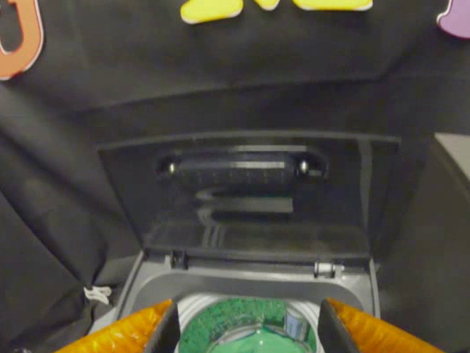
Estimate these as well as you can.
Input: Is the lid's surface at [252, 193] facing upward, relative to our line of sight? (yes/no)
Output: No.
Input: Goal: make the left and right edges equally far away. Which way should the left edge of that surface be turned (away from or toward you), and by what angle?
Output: Turn it 7° toward me.
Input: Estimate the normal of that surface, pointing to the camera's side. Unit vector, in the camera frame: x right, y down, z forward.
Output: (-0.15, 0.49, -0.86)
